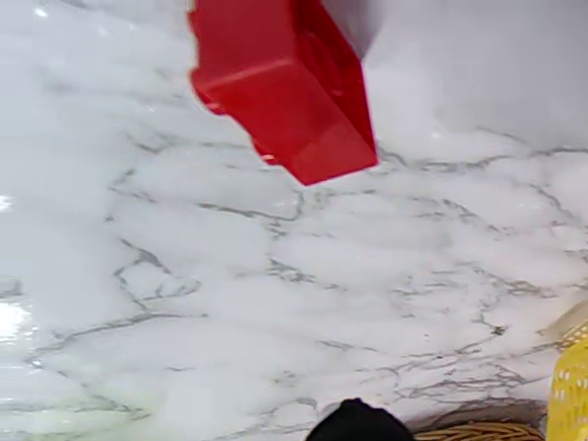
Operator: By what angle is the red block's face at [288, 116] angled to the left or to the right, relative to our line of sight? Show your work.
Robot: Normal (right, down, forward): (0.04, 0.81, -0.59)
Result: to the right by 1 deg
